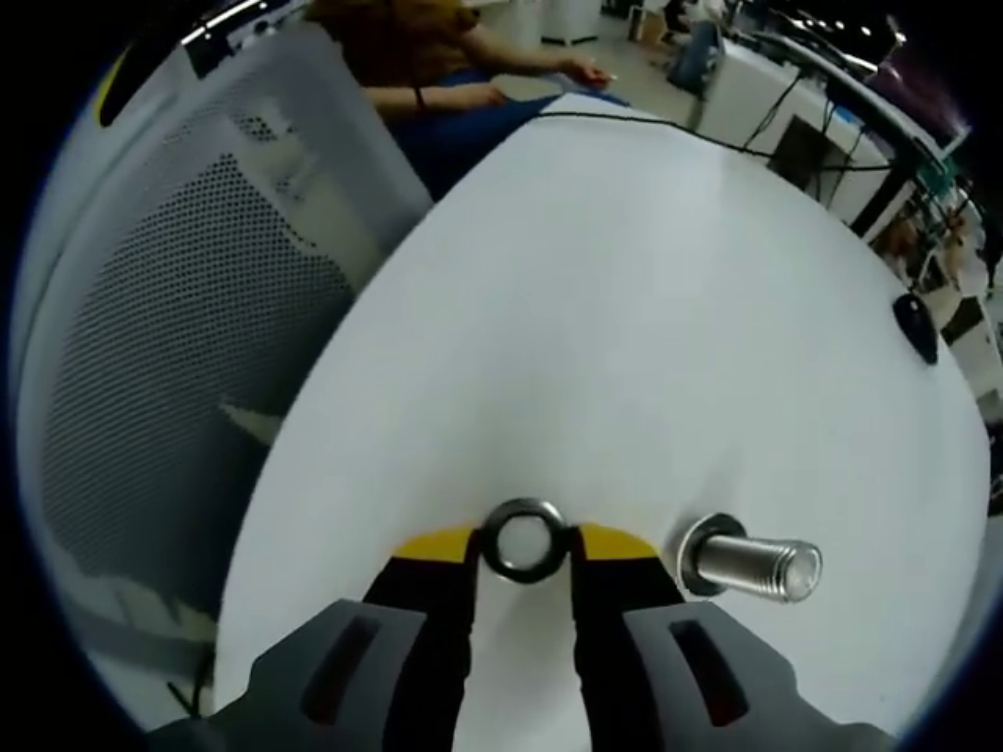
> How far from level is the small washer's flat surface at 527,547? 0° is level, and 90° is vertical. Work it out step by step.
Normal (right, down, forward): [-0.08, -0.38, -0.92]
Up: [-0.07, -0.36, -0.93]
Result: 1°.
